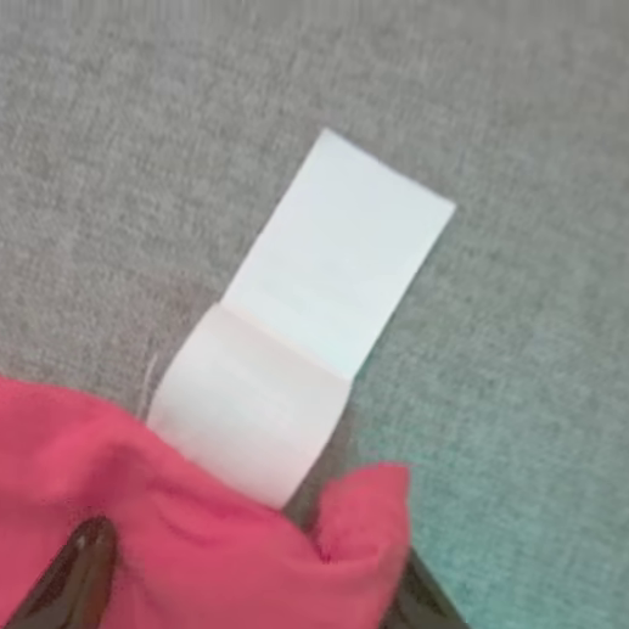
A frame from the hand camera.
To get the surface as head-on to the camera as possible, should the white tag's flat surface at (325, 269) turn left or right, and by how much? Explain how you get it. Normal (right, down, forward): (0.19, -0.29, -0.94)
Result: turn it 13 degrees left
